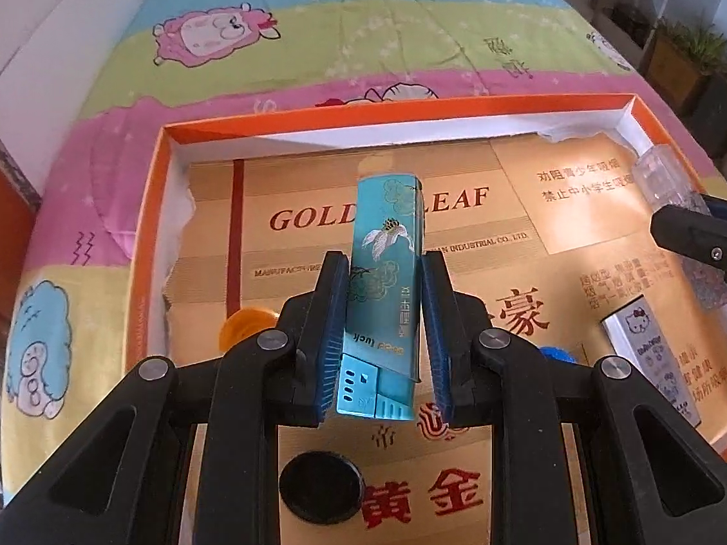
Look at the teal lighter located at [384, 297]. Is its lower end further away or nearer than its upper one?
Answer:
nearer
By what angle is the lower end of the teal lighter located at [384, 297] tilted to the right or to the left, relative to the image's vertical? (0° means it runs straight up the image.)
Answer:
left by 4 deg
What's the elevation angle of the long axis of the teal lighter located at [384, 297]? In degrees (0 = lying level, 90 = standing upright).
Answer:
8 deg
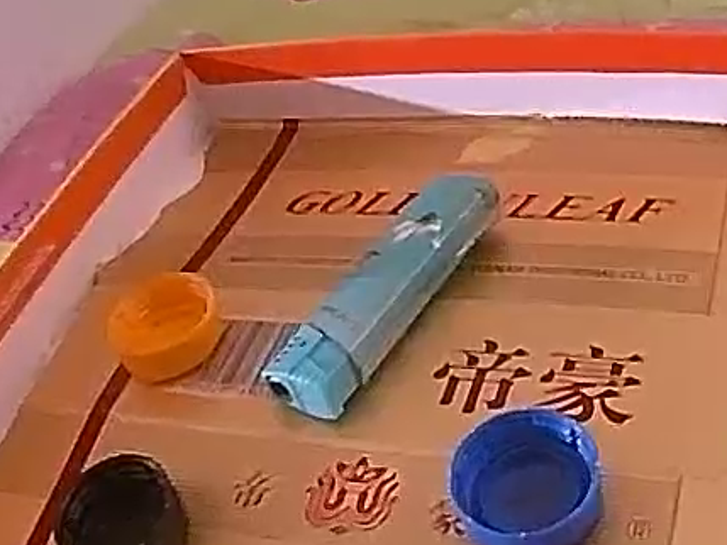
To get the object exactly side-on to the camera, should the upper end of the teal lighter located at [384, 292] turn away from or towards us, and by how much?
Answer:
turn it towards us by 33 deg
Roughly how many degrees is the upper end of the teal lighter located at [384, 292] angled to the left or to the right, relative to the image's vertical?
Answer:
right by 38 deg
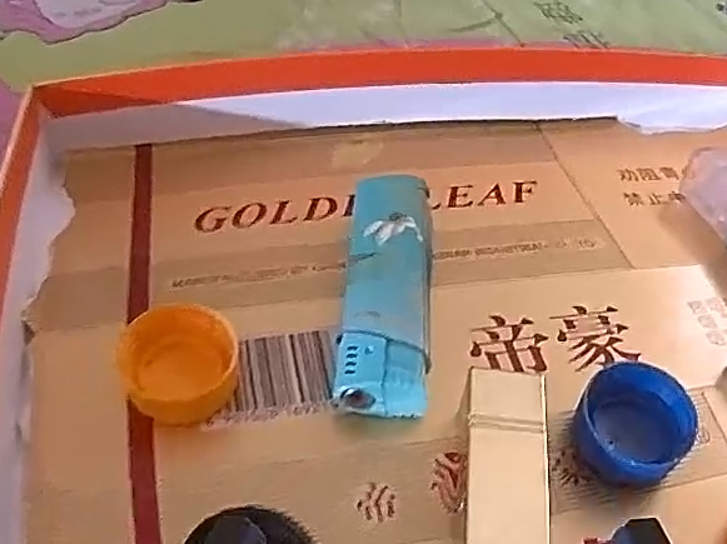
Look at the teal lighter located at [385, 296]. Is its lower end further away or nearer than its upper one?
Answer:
nearer
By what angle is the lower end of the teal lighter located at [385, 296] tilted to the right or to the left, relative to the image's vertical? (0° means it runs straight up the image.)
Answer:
left by 5 deg
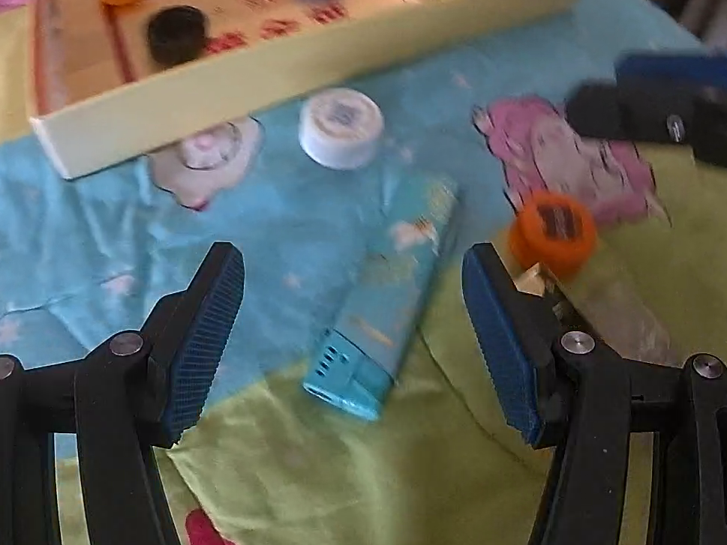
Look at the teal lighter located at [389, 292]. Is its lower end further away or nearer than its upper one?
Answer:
nearer
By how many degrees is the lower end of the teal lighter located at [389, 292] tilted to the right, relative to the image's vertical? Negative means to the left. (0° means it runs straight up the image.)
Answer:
-23
